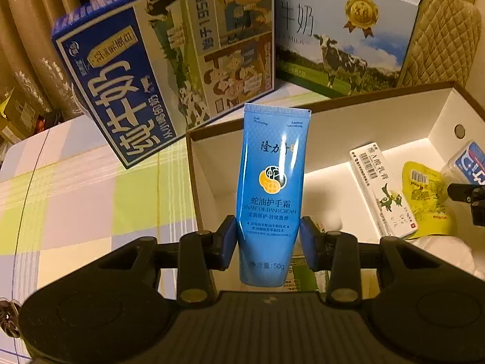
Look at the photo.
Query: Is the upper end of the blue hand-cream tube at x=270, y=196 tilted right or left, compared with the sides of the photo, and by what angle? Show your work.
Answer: Ends: upper x=277, y=106; lower x=262, y=286
Result: 5 degrees right
